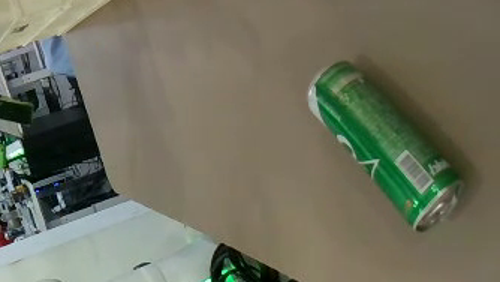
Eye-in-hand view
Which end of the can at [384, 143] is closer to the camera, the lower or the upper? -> The lower end
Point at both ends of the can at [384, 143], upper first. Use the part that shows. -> [317, 74] and [446, 217]
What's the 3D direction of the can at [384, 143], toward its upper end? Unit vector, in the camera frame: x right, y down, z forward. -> x=-0.55, y=-0.65, z=0.52
